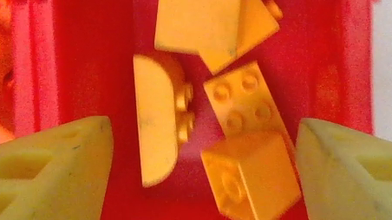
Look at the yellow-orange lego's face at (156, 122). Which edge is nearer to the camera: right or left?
the right edge
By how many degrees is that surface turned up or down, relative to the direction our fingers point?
up by 26 degrees
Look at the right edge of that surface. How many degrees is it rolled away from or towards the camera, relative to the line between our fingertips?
towards the camera by 7 degrees
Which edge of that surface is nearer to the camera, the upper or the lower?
the upper edge
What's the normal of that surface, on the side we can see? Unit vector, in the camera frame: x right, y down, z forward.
(-0.14, 0.28, -0.95)
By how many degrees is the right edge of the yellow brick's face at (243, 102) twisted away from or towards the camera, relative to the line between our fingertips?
towards the camera by 11 degrees
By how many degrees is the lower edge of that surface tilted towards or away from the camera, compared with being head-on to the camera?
away from the camera by 14 degrees
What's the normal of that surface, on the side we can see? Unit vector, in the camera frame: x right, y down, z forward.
(-0.21, 0.25, -0.94)
